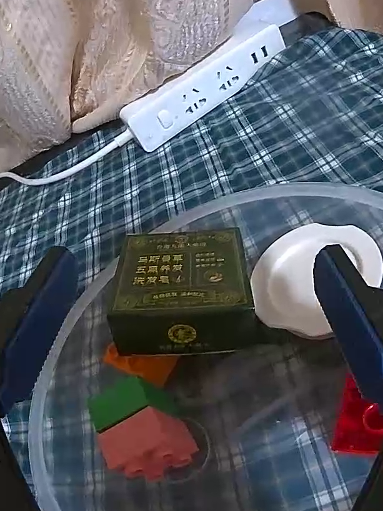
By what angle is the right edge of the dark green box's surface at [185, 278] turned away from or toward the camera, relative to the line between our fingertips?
Toward by 5°.

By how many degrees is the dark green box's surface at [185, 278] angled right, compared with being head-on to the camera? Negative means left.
-9

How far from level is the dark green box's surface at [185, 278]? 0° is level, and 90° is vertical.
22°.

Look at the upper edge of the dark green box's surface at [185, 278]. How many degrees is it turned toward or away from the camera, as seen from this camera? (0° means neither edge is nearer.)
Away by 46°.

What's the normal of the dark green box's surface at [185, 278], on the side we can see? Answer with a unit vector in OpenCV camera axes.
[-0.10, -0.76, -0.65]

